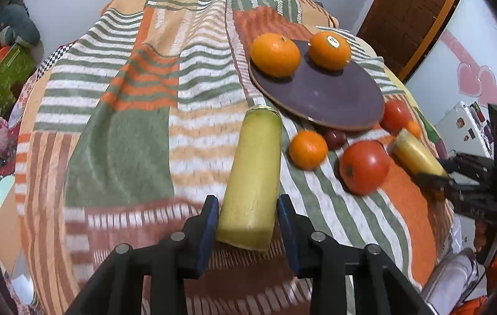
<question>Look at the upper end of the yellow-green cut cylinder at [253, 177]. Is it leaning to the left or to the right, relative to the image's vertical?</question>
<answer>To the right.</answer>
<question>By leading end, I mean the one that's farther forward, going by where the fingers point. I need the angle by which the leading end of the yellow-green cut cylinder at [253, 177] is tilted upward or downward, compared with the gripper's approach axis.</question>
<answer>Upward by 42 degrees.</answer>
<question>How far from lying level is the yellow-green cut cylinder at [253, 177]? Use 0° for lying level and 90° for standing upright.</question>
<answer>3 degrees.</answer>
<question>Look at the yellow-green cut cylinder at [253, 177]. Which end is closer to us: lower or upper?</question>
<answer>The lower end.</answer>
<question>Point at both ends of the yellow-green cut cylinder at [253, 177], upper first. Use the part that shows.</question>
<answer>[264, 105] and [242, 249]</answer>
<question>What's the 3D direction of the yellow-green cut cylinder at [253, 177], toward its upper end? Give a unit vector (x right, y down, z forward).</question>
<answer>x=0.15, y=-0.84, z=0.51</answer>
